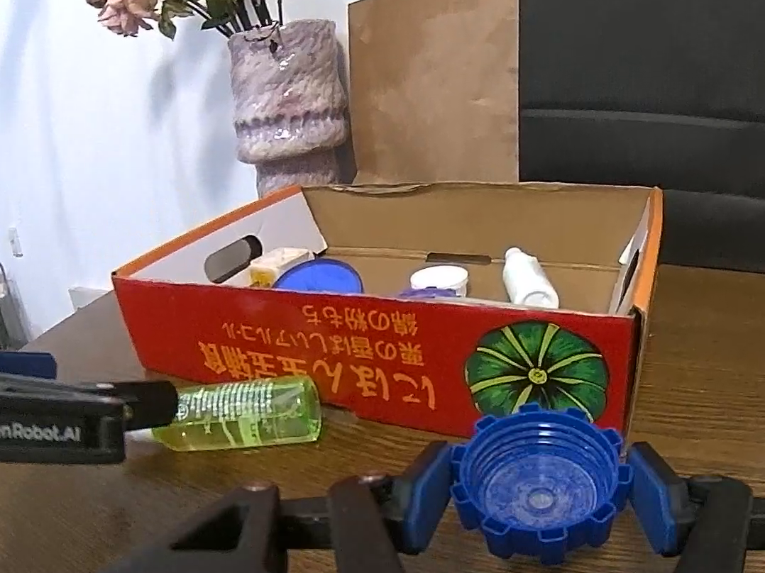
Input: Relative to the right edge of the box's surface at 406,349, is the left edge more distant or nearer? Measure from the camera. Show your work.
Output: Normal (right, down, forward): x=-0.47, y=0.43, z=-0.77
Result: more distant
